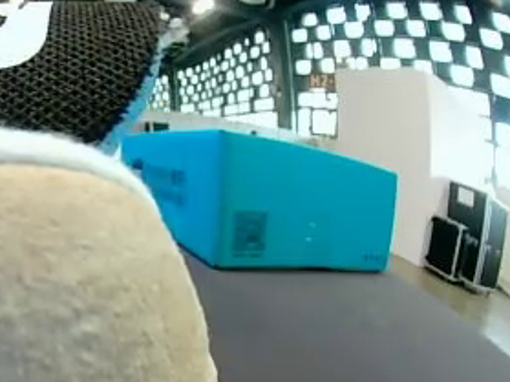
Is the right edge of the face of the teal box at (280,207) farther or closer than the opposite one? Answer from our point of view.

Farther.

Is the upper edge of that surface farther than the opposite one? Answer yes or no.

No.

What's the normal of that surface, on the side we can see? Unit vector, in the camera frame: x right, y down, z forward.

(0.56, 0.15, -0.82)

